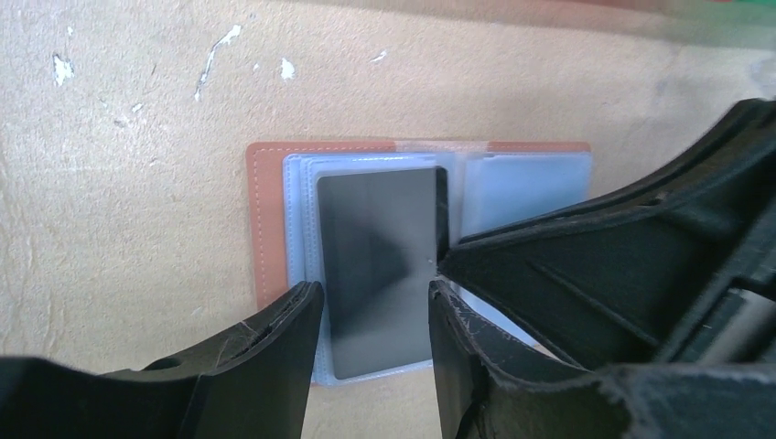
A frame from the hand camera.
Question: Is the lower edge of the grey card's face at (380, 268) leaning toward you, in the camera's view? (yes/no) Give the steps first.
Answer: Normal (right, down, forward): x=0.26, y=0.19, z=-0.95
Result: No.

